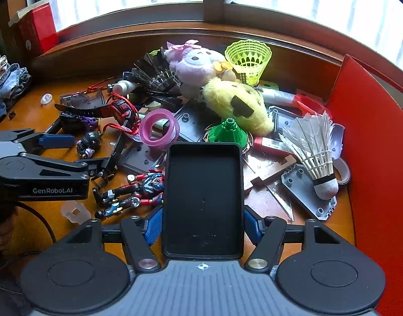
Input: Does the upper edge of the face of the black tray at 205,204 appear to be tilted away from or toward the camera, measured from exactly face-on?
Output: away from the camera
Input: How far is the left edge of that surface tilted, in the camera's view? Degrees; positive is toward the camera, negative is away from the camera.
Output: -1
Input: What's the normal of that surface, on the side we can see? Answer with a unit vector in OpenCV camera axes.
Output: (-0.03, -0.38, -0.92)
